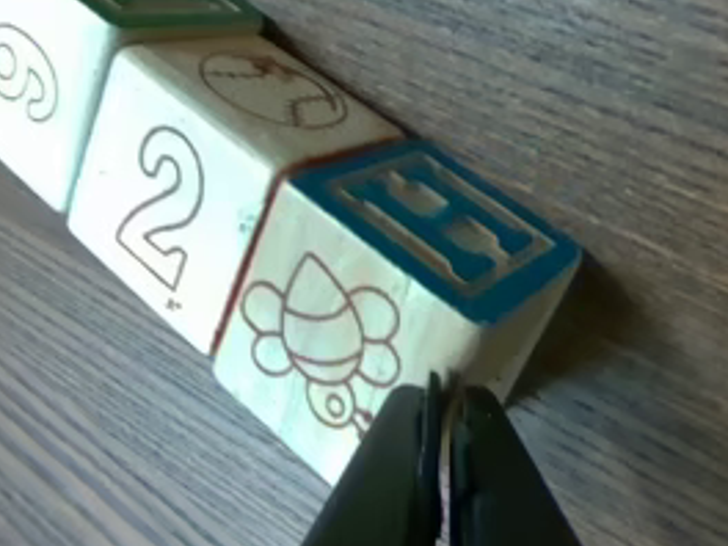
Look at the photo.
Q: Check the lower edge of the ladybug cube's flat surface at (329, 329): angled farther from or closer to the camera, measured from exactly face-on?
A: Farther
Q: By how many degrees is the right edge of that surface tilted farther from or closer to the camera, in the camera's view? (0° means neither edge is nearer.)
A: 39° closer
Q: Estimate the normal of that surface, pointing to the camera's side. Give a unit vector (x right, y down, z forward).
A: x=-0.58, y=0.24, z=-0.78
